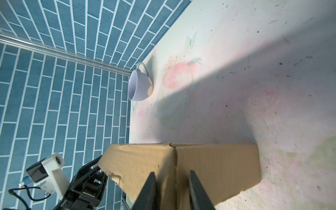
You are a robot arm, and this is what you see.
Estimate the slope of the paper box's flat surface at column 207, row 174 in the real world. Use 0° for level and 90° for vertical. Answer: 88°.
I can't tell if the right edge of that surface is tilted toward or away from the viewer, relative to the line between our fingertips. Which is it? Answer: Away.
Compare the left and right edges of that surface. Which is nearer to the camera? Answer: Left.
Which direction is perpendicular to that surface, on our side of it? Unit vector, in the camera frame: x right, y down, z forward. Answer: (0.60, -0.13, -0.79)
